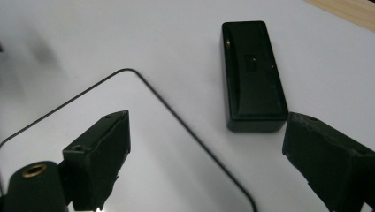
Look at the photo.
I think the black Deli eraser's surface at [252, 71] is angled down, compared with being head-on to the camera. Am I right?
no
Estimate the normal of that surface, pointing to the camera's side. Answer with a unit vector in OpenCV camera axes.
[-0.08, -0.47, -0.88]
